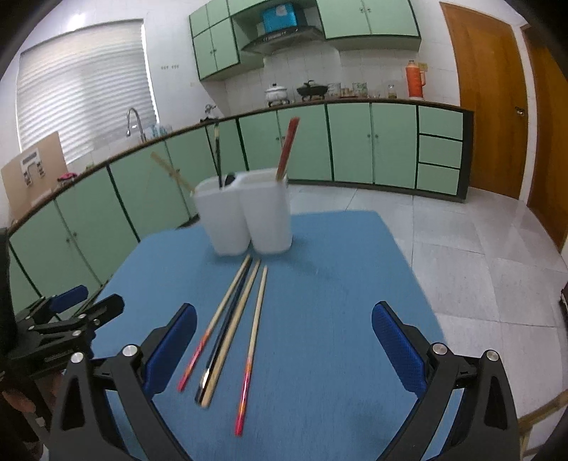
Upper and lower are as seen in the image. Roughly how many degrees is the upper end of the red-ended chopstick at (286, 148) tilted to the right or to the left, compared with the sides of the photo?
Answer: 15° right
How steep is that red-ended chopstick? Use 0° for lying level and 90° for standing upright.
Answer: 59°
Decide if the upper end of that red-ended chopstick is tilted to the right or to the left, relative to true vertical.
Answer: right
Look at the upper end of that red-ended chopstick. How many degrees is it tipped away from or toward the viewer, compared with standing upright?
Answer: 24° toward
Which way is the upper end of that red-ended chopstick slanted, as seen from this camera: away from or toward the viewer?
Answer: toward
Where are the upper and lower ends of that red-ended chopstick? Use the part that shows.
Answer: (295, 116) and (278, 181)
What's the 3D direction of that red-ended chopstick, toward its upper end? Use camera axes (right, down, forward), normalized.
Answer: x=0.21, y=-0.57, z=-0.79
